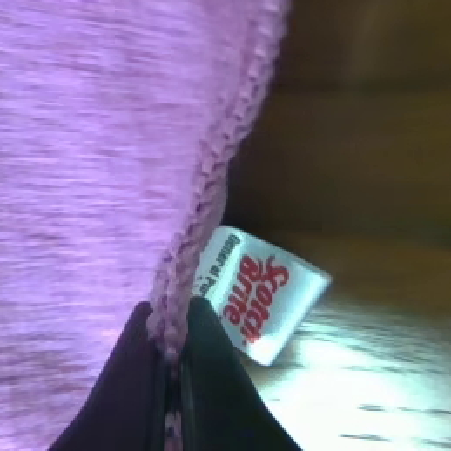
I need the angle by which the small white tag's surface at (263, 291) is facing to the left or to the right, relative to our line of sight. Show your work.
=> Normal (right, down, forward): x=-0.34, y=0.26, z=-0.90
Result: left by 17 deg
